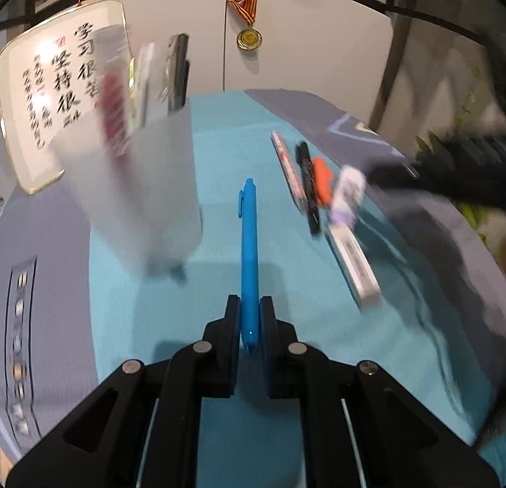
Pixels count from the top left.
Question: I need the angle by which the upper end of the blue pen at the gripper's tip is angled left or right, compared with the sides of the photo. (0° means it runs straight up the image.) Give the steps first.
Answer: Ends: upper 248,178; lower 251,352
Result: left by 1°

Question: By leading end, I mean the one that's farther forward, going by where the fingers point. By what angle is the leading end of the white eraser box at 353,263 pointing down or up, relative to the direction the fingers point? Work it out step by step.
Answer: Ends: upper 331,222; lower 374,305
Axis, lower to upper (right, down, forward): (-0.24, -0.78, 0.58)
Fingers: (-0.01, -0.26, 0.97)
Result: up by 38°

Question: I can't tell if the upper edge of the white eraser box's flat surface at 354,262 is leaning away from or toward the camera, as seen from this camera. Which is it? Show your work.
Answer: Normal (right, down, forward): (-0.15, -0.55, -0.82)
Result: away from the camera

